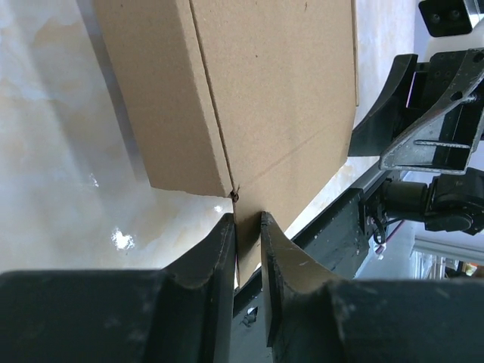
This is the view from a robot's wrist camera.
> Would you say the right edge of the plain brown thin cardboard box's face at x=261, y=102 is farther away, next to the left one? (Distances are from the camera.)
yes
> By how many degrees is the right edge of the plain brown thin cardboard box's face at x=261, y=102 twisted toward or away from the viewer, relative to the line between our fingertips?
away from the viewer by 56°
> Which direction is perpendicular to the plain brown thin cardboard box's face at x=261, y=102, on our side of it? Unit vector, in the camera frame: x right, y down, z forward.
(0.81, 0.09, -0.58)
